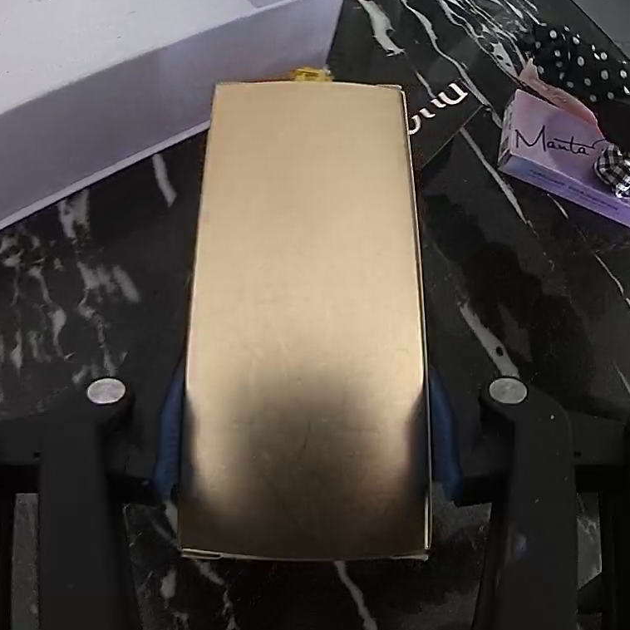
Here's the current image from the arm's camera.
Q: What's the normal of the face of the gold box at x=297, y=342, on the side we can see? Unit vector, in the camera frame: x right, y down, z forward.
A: x=0.04, y=-0.20, z=-0.98
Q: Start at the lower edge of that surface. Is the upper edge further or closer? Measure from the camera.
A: further
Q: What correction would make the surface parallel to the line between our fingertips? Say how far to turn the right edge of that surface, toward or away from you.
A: 0 degrees
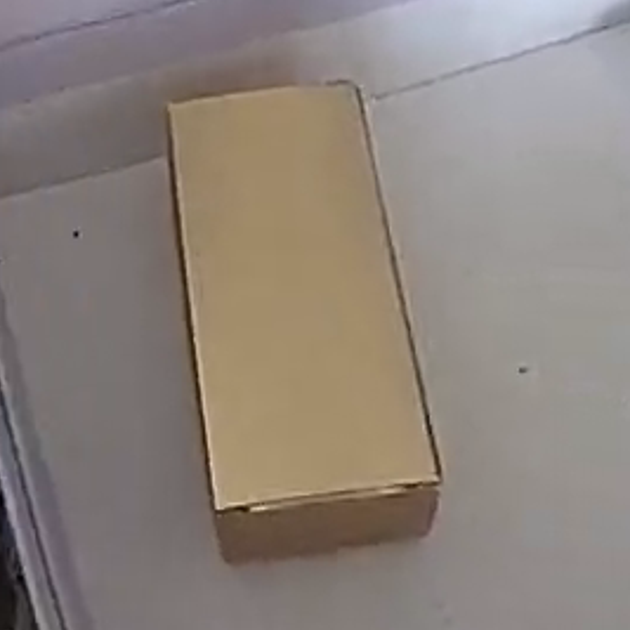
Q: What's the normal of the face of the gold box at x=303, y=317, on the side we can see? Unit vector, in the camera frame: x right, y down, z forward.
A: x=0.01, y=-0.45, z=-0.89
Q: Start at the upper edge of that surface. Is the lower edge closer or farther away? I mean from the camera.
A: closer
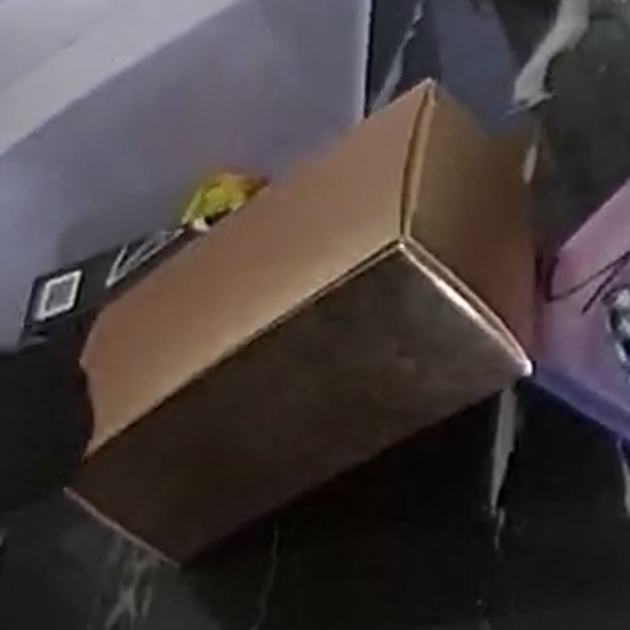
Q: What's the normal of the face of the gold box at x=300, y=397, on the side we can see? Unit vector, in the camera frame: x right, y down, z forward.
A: x=-0.15, y=0.69, z=-0.71
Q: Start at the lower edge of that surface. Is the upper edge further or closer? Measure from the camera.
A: closer
